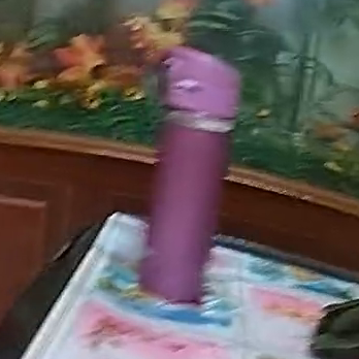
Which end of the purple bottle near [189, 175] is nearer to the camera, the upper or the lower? the upper end
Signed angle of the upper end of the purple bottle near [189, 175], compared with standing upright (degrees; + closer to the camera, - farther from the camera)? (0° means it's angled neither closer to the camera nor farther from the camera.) 2
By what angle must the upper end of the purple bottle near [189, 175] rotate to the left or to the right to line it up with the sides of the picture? turn it 8° to the left
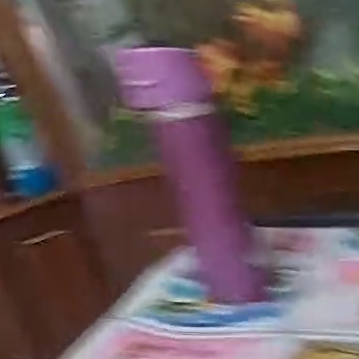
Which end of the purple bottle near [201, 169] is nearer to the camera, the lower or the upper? the upper end
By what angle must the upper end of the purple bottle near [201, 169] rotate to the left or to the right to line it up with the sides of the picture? turn it 19° to the right
